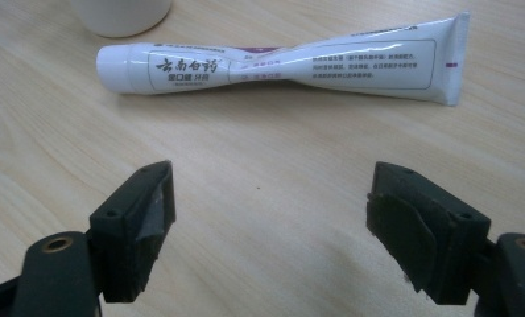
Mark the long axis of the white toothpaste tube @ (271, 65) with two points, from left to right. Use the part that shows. (97, 72) and (466, 59)
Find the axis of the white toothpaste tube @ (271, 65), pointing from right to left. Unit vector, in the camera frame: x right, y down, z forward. (-1.00, 0.01, 0.02)
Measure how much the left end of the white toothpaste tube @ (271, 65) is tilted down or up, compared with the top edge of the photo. 2 degrees down.
